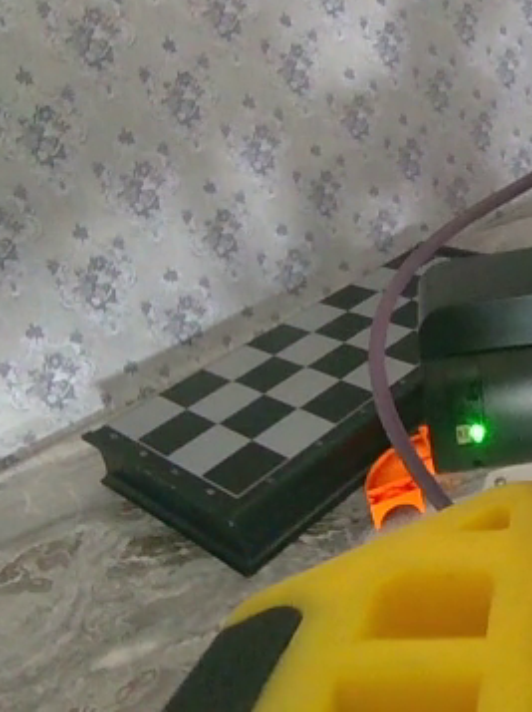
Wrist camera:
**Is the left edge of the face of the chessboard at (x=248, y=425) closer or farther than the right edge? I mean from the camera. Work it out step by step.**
Normal (right, down, forward): (-0.26, -0.85, -0.46)
Result: farther

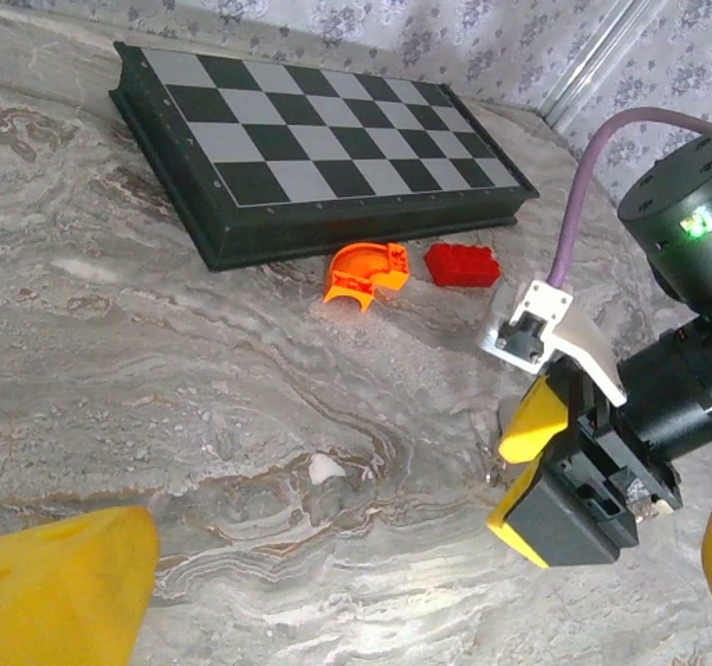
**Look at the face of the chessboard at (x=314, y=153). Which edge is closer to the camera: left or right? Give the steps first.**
Normal (right, down, forward): (0.40, -0.57, -0.72)
Result: left

